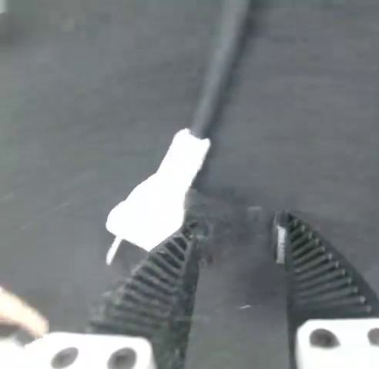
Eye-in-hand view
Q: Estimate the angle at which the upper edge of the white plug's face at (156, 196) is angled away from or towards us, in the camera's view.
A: towards us by 30°
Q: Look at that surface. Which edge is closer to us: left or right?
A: the right edge
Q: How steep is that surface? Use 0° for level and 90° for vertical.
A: 1°
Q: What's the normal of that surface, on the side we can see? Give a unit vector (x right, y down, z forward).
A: [-0.14, 0.45, -0.88]
